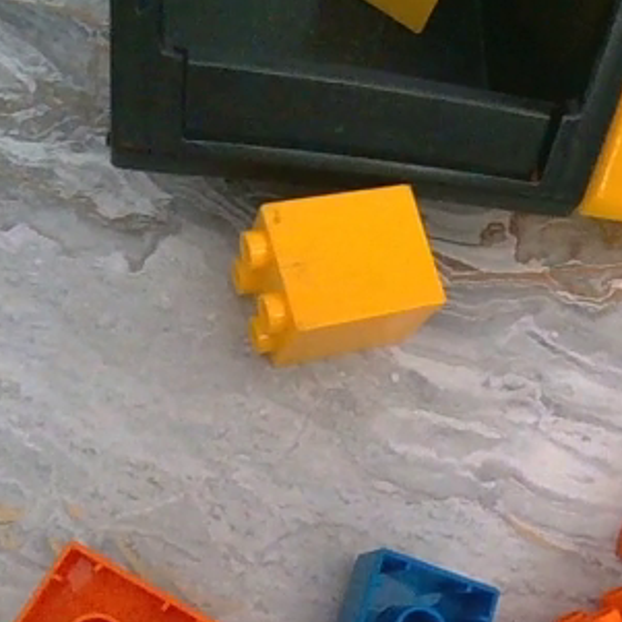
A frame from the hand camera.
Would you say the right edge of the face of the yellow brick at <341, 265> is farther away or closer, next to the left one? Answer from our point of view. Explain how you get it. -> Normal (right, down, forward): [0.21, -0.33, -0.92]
Result: farther away
